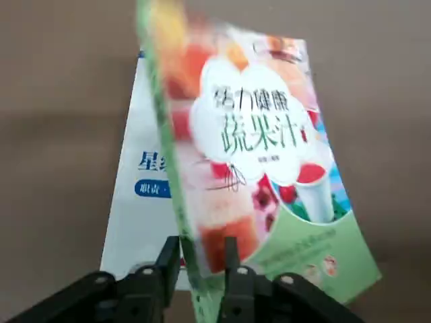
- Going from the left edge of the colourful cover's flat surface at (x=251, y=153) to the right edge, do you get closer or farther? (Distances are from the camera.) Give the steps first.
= Normal (right, down, forward): [0.50, -0.29, -0.81]
Result: Farther.
